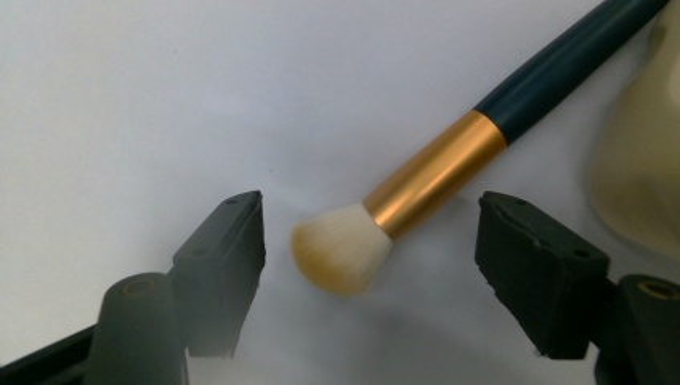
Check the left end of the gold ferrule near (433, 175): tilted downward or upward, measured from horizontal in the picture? Down
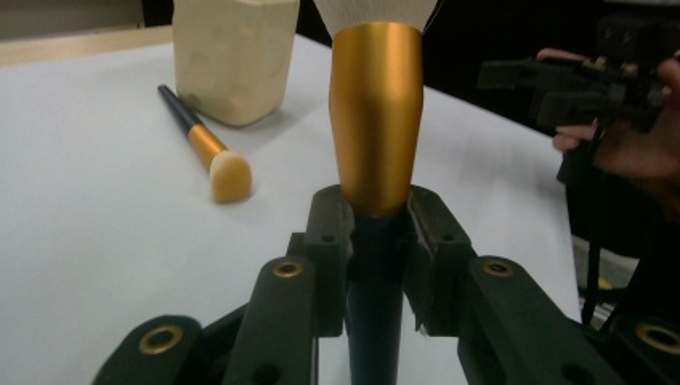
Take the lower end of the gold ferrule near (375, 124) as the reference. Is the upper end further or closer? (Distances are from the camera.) Closer
